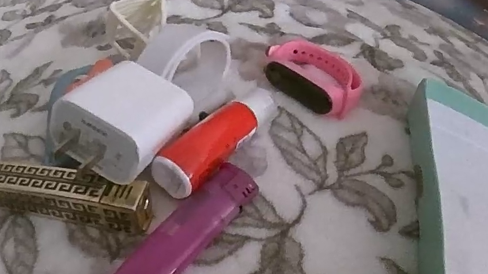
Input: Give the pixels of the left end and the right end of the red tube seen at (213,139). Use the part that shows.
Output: (158,186) and (271,96)
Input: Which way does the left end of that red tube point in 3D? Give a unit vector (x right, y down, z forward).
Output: x=-0.56, y=0.49, z=-0.67
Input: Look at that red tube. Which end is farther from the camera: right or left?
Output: Right.
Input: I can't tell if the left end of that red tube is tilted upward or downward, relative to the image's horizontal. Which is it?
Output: Down.
